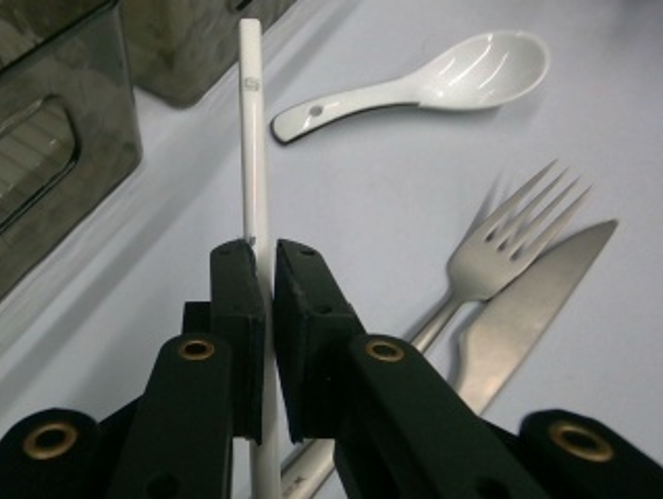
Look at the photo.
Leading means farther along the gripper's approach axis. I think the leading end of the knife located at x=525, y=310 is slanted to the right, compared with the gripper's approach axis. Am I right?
yep
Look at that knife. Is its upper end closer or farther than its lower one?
farther
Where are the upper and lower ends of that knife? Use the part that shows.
x=605, y=216 and x=453, y=395
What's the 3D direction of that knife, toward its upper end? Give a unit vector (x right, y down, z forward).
x=0.65, y=-0.57, z=0.50
